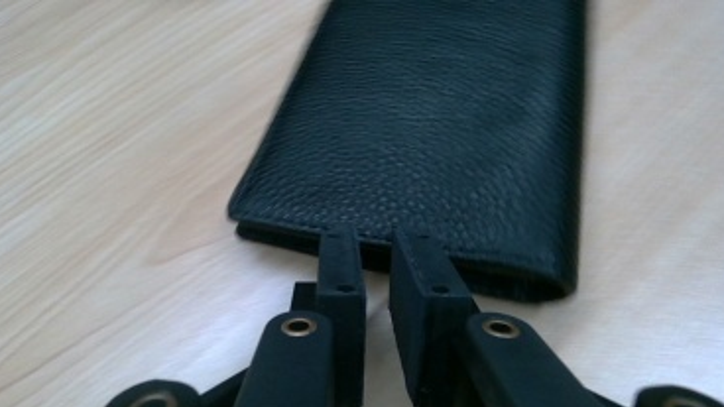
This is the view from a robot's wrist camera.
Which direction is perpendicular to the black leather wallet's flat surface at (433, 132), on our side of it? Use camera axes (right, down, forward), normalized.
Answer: [-0.08, -0.56, -0.83]
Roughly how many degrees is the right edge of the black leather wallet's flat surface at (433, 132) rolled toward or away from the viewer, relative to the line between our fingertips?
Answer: Toward by 8 degrees
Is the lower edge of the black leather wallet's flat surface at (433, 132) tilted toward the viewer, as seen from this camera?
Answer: Yep
